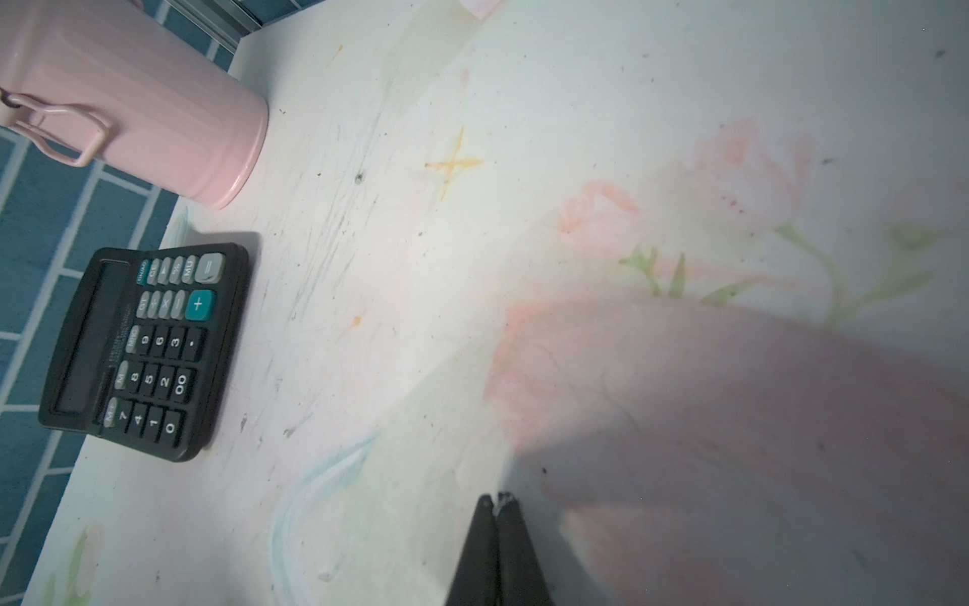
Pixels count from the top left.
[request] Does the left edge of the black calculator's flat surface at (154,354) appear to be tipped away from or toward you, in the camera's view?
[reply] Away from me.
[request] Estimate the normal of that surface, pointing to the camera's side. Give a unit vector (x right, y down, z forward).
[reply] (-0.38, -0.25, -0.89)
